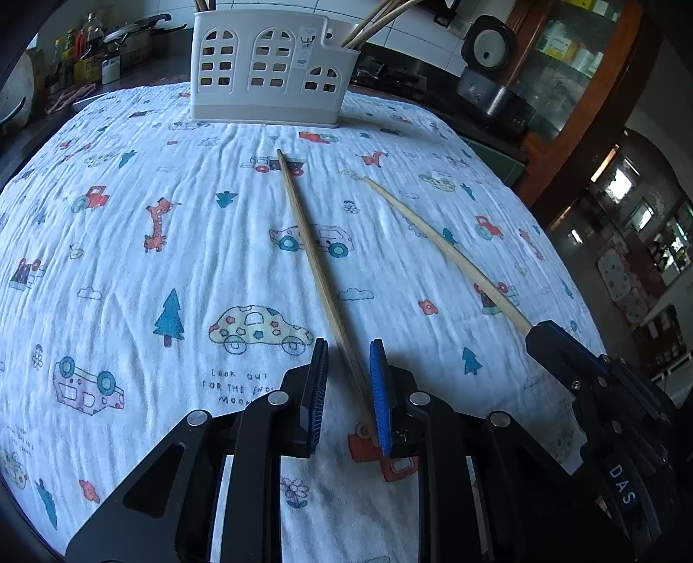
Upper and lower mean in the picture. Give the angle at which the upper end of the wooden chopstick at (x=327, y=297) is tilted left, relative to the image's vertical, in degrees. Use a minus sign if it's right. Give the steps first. Ends: upper (x=278, y=149); lower (x=383, y=443)
Result: 20
